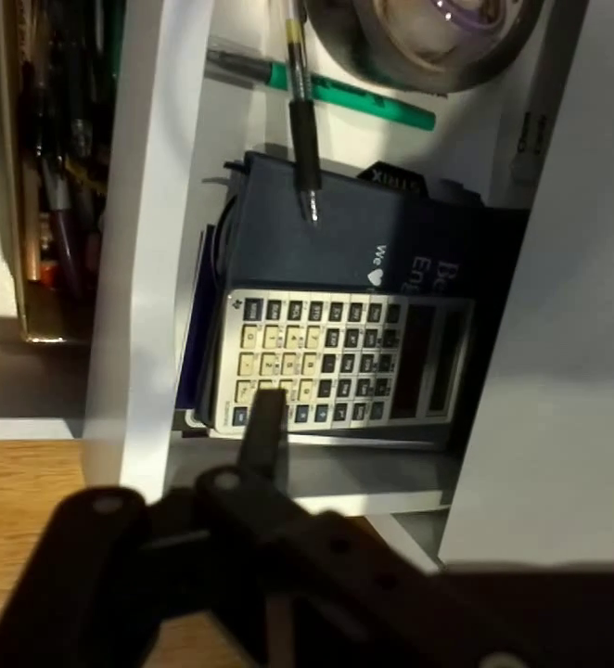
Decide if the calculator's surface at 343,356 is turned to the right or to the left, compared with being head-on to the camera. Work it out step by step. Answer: Normal (right, down, forward): x=0.39, y=0.30, z=-0.87
Result: right
